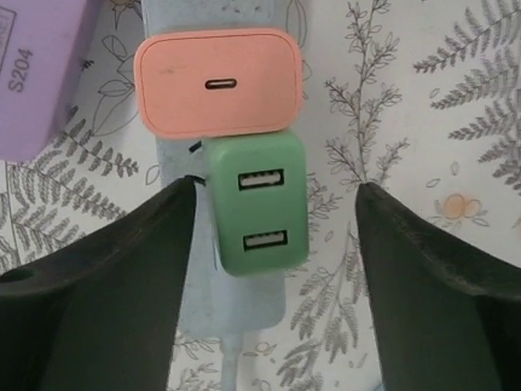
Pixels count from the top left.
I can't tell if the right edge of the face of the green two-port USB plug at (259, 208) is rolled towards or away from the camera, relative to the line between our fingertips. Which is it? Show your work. Normal (right, down, forward): [0.16, 0.36, -0.92]
Line between the fingertips: [1.00, 0.01, -0.04]
Result: away from the camera
